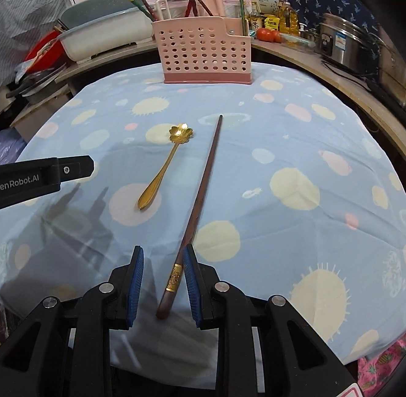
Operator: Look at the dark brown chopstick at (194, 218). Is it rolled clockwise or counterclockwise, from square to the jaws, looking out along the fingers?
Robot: CW
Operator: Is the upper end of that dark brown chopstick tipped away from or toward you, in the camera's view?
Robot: Away
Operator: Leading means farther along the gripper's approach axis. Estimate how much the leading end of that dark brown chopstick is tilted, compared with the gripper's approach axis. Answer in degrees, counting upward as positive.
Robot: 44
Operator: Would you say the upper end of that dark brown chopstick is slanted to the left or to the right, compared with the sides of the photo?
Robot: Right
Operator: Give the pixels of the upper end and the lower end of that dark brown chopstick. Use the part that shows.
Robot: (221, 115) and (159, 319)
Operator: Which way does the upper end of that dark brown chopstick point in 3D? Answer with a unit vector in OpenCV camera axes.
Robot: (0.22, -0.79, 0.57)
